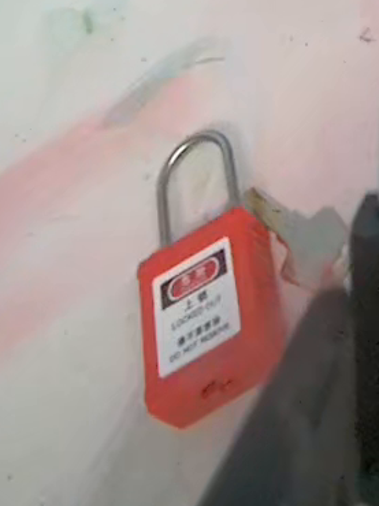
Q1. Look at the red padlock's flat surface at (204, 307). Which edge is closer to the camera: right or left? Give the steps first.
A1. Normal (right, down, forward): (-0.52, -0.40, -0.76)
Result: the right edge

